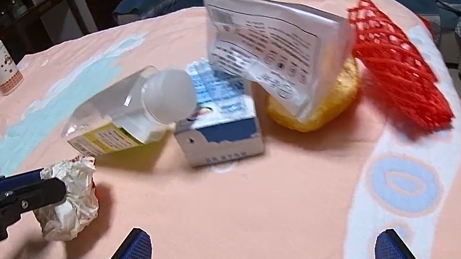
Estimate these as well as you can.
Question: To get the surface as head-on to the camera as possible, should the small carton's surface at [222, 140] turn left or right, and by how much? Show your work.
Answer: Normal (right, down, forward): (0.01, 0.63, -0.77)
Result: turn it right by 1°

